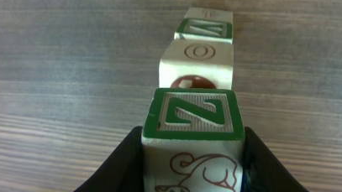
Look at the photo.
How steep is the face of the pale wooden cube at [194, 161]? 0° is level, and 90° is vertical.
8°

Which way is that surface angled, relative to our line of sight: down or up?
Down

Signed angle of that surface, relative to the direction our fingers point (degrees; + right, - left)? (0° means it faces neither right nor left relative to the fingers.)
-2

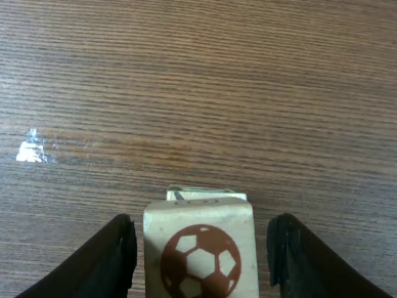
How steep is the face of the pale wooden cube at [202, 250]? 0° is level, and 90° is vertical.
1°

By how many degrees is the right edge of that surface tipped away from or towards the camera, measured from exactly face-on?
Away from the camera by 3°

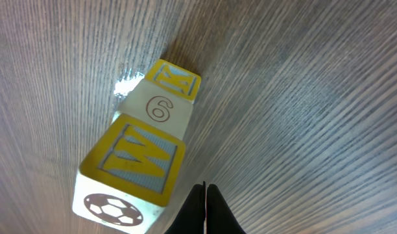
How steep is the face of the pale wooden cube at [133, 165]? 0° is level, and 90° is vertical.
78°

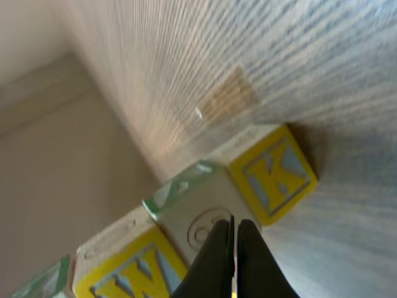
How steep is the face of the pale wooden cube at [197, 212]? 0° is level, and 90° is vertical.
90°

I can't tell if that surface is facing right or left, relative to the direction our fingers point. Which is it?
Right

